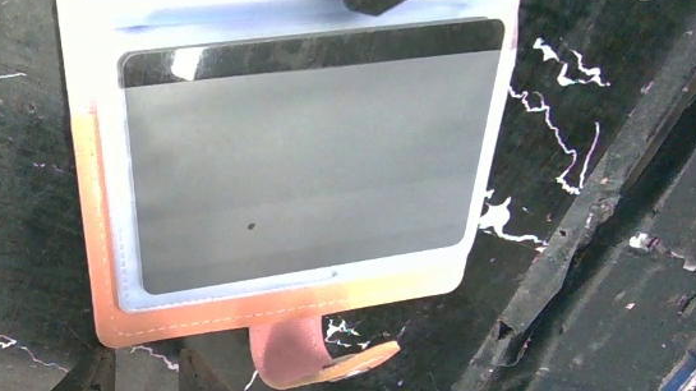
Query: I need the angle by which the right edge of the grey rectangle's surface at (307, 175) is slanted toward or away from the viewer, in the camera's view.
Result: 26° away
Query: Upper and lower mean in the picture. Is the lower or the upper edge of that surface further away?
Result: lower
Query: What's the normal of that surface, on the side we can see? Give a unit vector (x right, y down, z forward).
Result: (0.48, 0.29, -0.83)
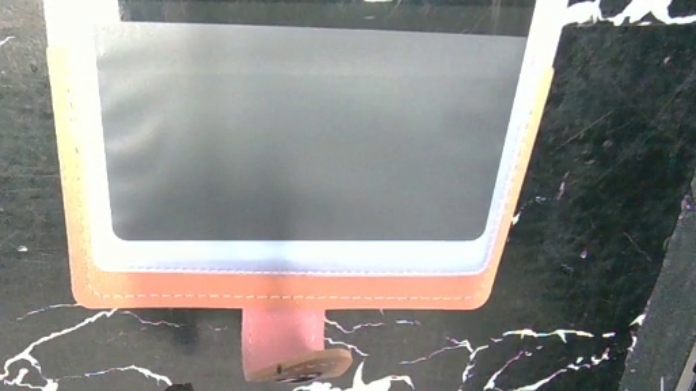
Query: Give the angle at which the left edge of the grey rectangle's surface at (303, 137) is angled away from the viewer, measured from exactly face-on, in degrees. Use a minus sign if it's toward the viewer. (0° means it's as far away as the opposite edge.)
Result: -7
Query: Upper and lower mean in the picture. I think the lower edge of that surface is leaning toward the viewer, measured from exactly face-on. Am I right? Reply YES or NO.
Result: NO
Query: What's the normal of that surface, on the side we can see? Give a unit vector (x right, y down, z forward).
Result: (0.18, 0.36, -0.92)
